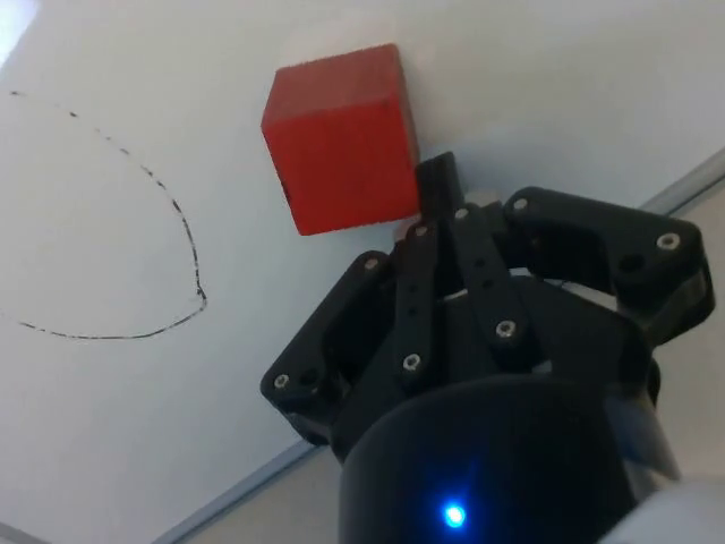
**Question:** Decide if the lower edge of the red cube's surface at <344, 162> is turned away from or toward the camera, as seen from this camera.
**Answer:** away

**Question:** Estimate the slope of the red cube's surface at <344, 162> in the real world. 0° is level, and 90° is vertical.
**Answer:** 3°

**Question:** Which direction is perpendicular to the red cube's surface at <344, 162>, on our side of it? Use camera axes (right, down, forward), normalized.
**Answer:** [-0.05, 0.60, -0.80]

